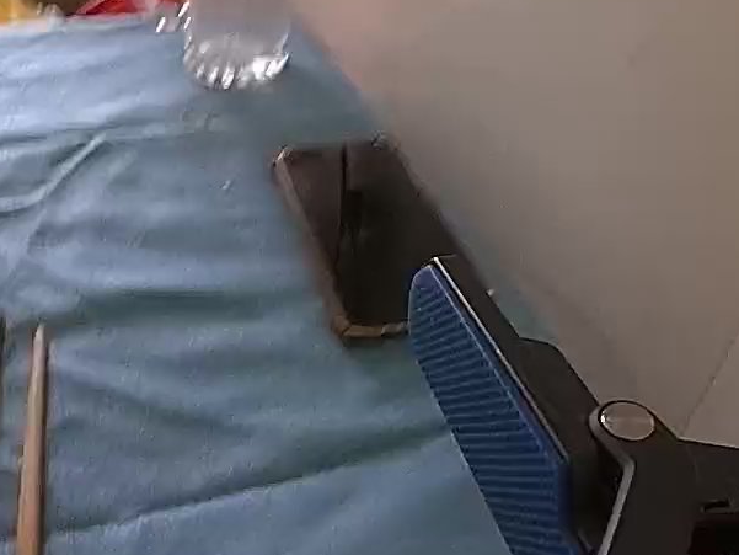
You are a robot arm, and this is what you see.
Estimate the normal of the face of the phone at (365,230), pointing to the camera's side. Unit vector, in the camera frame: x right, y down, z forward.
[0.07, -0.75, -0.66]
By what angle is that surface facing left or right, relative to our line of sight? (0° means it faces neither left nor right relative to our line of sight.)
Right by 6 degrees
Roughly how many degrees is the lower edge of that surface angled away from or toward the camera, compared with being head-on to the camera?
Toward the camera by 52 degrees
